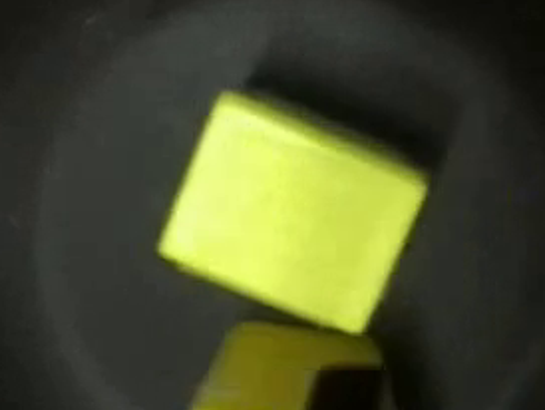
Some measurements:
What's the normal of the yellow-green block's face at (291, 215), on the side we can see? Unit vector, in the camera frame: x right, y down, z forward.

x=-0.16, y=0.27, z=-0.95

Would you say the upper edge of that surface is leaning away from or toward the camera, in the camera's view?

toward

